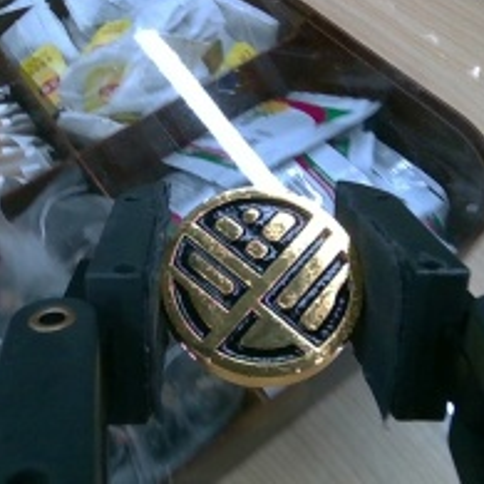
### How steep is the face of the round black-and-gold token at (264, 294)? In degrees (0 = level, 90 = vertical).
5 degrees.

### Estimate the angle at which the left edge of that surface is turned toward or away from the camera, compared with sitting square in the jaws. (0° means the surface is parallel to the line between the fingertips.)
Away from the camera by 5 degrees.

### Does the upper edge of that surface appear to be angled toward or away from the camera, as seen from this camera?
Away from the camera.

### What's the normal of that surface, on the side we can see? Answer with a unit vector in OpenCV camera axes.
(-0.02, -0.41, -0.91)

